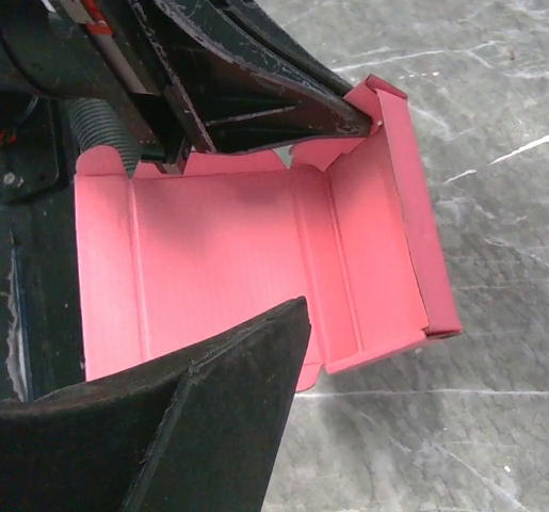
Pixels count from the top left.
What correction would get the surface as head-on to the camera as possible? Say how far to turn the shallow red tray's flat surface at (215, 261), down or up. turn it 18° down
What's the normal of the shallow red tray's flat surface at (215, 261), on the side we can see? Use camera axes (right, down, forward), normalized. (0.08, -0.32, -0.94)
